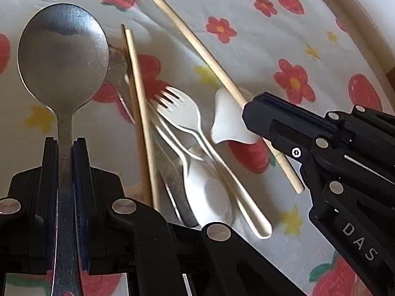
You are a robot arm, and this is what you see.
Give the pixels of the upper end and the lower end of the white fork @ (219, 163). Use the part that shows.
(164, 89) and (268, 237)
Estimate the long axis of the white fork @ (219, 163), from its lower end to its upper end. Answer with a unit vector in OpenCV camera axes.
x=-0.59, y=-0.79, z=-0.15
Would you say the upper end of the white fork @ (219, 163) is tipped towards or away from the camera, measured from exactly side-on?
Towards the camera
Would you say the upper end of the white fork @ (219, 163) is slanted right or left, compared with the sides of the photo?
Left
